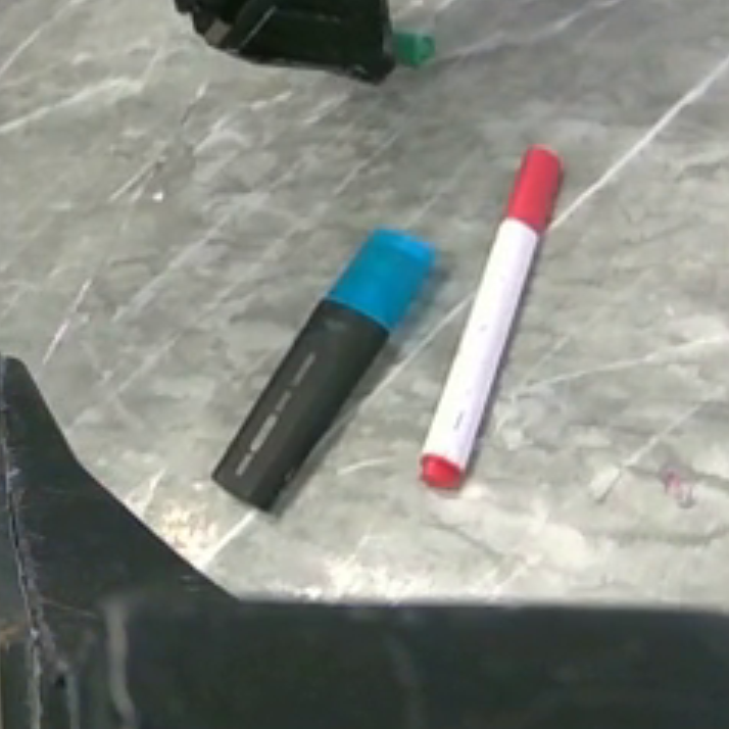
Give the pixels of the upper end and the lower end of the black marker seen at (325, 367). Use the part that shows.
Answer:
(412, 235) and (238, 497)
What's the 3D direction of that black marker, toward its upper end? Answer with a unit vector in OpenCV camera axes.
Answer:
(0.52, -0.82, 0.21)
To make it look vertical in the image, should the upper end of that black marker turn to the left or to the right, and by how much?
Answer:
turn it 33° left
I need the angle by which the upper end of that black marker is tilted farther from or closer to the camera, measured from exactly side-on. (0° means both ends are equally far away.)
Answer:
11° farther
